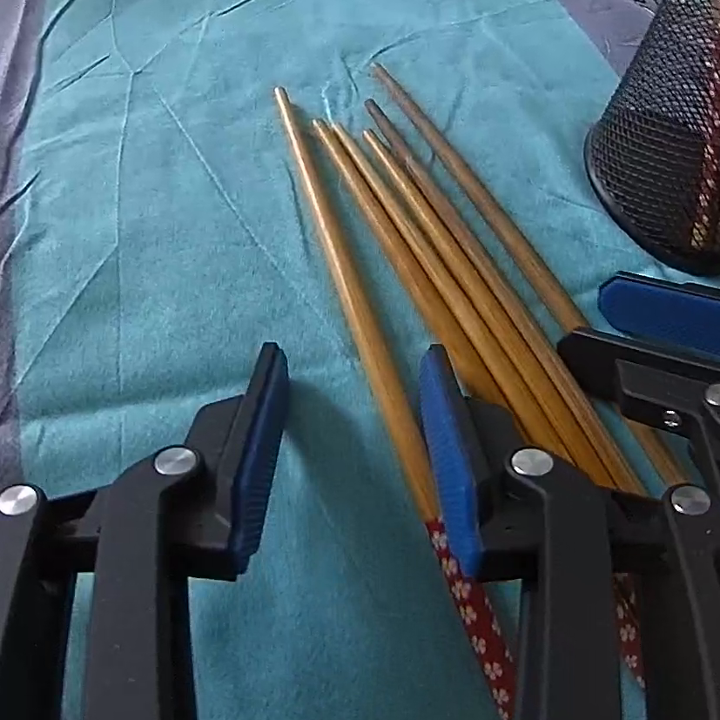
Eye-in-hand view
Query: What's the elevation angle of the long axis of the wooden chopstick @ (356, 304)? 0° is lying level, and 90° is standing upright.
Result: 1°
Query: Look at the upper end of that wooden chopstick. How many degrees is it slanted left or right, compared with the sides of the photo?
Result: Left by 20°
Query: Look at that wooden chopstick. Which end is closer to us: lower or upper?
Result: The lower end
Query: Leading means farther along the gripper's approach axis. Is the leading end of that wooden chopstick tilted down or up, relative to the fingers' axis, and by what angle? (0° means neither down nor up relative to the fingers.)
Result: Up by 40°
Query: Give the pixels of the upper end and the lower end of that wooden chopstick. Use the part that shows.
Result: (277, 87) and (437, 520)
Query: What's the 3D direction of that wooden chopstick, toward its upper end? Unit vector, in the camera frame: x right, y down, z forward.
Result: x=-0.32, y=-0.89, z=0.32
